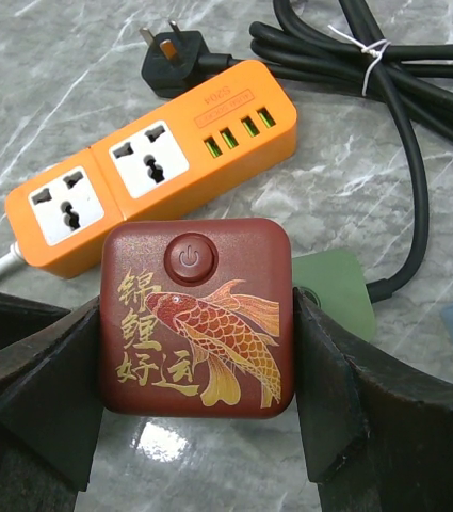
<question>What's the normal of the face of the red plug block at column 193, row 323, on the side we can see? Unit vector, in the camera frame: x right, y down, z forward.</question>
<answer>(-0.07, -0.24, -0.97)</answer>
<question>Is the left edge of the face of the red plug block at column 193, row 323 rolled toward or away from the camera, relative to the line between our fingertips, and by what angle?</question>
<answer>away from the camera by 5 degrees</answer>
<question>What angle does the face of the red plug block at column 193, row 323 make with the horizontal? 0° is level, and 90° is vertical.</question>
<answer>2 degrees</answer>
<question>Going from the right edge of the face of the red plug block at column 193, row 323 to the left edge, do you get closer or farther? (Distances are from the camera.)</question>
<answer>farther</answer>
